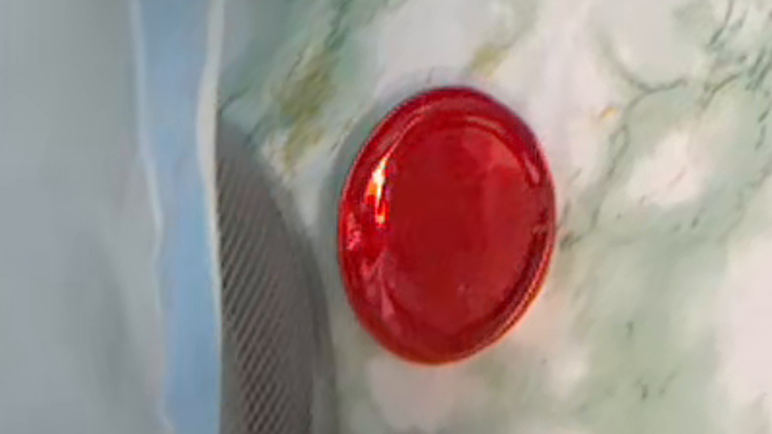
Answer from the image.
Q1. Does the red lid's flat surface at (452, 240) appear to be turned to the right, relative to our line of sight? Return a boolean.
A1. false

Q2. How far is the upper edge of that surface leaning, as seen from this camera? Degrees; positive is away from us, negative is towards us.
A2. 7

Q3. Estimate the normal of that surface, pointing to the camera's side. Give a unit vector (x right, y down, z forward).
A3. [-0.28, -0.14, -0.95]

